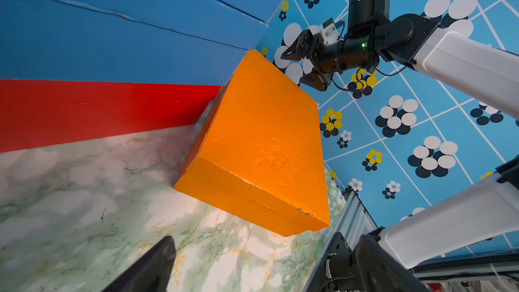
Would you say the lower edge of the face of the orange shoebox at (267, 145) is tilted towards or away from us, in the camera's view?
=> towards
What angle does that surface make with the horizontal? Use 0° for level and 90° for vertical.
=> 1 deg
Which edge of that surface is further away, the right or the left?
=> right
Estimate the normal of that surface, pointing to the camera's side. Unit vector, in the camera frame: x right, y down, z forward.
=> [0.59, -0.48, -0.65]
